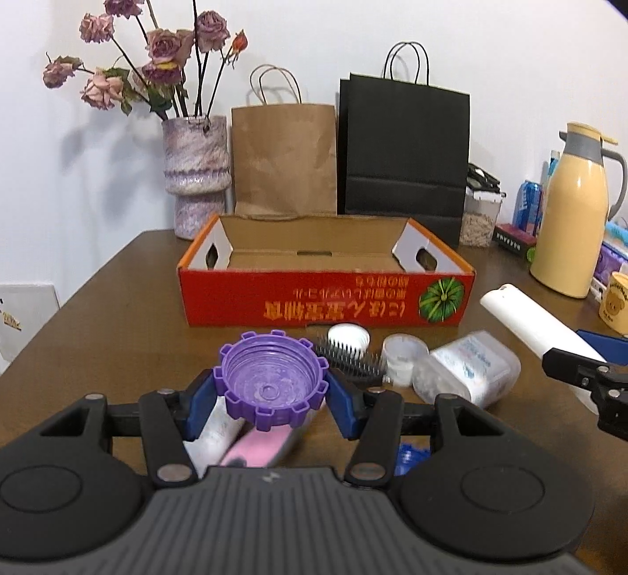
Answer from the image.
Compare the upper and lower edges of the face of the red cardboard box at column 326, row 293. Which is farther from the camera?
lower

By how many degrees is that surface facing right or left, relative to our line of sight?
8 degrees right

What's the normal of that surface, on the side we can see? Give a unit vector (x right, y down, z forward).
x=0.09, y=0.49, z=-0.87

